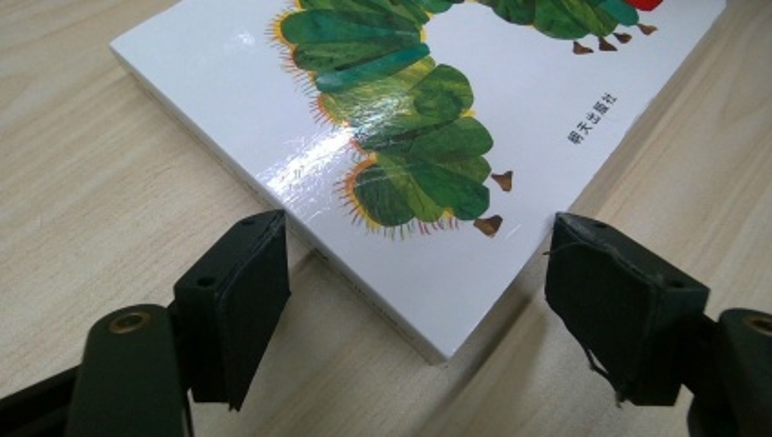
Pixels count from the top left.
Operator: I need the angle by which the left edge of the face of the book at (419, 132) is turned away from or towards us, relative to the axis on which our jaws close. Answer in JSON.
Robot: {"direction": "towards", "degrees": 5}
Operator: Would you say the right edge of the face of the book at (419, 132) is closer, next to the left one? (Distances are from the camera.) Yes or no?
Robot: no
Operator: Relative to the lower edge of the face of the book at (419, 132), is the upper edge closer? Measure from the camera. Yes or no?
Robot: no
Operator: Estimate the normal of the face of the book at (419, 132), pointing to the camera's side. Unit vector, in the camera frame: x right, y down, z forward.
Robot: [0.08, -0.38, -0.92]
